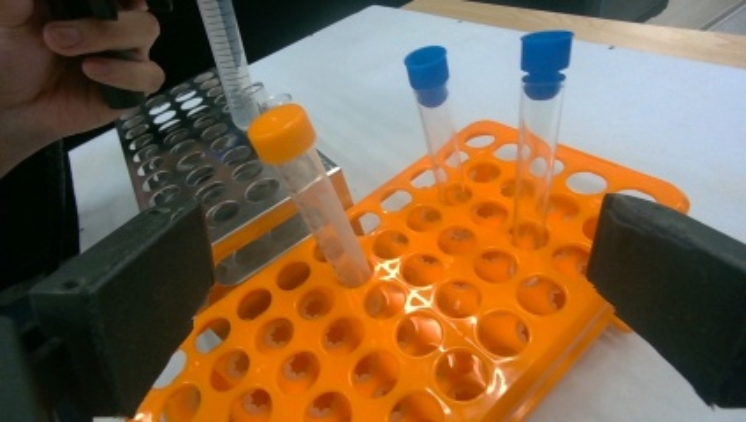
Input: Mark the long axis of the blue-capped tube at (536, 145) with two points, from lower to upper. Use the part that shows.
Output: (525, 248) and (548, 31)
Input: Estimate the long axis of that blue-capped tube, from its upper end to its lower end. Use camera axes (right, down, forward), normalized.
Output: x=0.15, y=0.80, z=0.58
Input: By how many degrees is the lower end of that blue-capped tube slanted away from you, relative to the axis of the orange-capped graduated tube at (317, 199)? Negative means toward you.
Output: -11
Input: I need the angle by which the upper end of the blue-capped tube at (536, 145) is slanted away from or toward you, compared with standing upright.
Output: 8° away
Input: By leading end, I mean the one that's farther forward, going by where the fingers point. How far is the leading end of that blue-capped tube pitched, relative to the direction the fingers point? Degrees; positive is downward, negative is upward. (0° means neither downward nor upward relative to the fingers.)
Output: 72
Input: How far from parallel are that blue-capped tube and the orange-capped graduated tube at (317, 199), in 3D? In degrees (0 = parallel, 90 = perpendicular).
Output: 11°
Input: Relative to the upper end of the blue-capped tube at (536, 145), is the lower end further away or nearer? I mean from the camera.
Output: further away
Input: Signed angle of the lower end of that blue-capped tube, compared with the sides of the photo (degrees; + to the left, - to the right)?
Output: 6
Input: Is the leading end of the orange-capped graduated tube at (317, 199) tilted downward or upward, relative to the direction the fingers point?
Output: down
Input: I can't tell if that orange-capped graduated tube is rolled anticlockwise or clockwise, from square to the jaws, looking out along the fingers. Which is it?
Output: anticlockwise
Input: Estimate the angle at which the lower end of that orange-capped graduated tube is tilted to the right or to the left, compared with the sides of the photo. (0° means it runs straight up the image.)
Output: 28° right
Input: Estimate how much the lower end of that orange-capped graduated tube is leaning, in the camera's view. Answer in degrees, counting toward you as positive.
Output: -41
